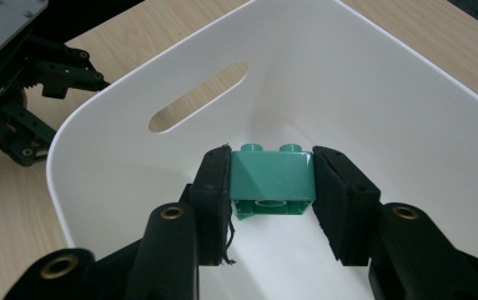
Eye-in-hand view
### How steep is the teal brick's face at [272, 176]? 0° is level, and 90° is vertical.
6 degrees.

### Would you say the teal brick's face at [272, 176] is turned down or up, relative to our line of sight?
Up.

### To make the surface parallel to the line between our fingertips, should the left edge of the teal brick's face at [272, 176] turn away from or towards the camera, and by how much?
0 degrees.

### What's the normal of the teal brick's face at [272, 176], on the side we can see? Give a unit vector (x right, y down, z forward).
[-0.03, -0.34, -0.94]

